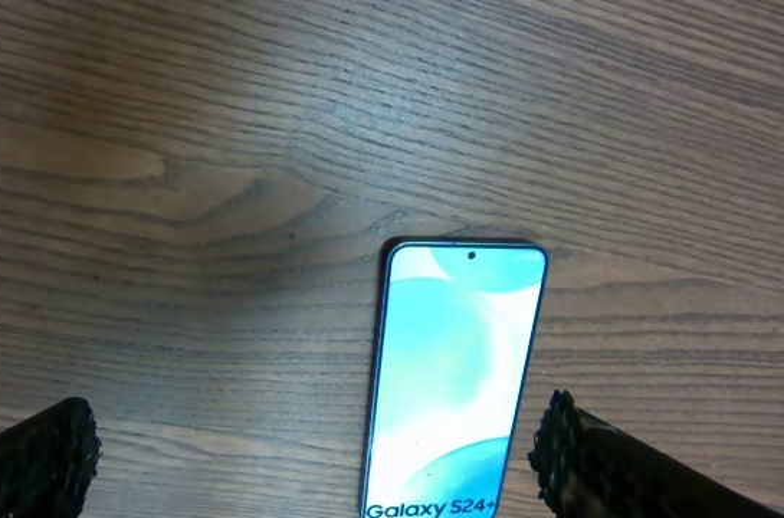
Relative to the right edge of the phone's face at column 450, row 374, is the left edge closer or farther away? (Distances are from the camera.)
Closer
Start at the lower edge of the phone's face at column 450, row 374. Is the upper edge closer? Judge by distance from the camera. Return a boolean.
True
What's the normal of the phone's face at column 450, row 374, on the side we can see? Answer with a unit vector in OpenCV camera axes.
x=0.25, y=0.29, z=-0.92
